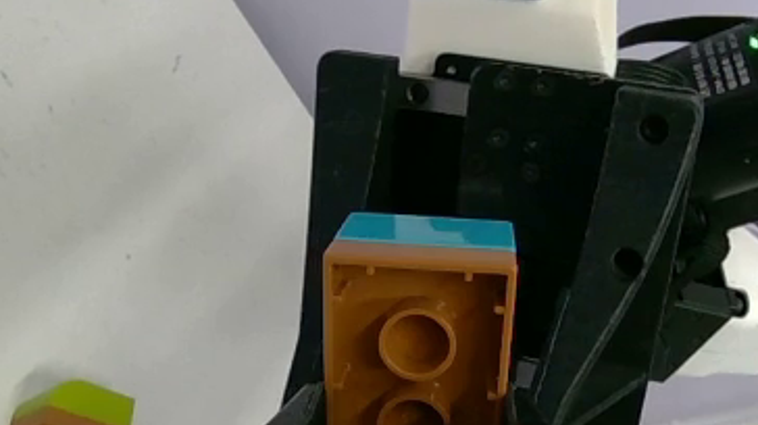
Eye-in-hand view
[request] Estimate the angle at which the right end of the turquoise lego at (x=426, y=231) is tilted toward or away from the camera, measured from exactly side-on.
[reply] Toward by 3°
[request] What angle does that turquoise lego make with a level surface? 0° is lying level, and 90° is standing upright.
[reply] 53°
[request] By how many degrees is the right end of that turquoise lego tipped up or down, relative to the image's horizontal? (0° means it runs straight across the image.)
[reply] Down by 4°
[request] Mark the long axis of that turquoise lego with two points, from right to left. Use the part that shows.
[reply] (x=516, y=237) and (x=337, y=225)
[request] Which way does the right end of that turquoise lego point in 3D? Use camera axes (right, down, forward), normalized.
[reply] x=0.99, y=0.06, z=-0.11
